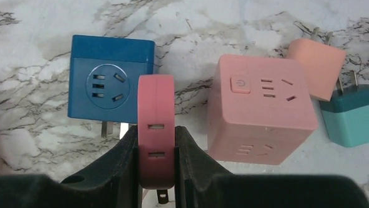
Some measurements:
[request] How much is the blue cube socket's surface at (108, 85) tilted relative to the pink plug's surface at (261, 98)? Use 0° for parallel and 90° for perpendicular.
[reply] 38 deg
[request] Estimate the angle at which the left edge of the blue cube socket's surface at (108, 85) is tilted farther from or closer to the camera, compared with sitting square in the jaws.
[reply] farther from the camera by 2 deg
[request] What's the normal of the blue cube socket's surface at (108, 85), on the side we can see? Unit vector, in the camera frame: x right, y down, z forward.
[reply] x=0.02, y=0.08, z=-1.00
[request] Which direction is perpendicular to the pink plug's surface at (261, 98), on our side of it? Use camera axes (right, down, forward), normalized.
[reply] x=0.06, y=-0.55, z=-0.84
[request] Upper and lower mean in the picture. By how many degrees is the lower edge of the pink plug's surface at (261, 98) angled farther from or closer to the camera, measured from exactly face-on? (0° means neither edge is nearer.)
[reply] closer to the camera by 36 deg
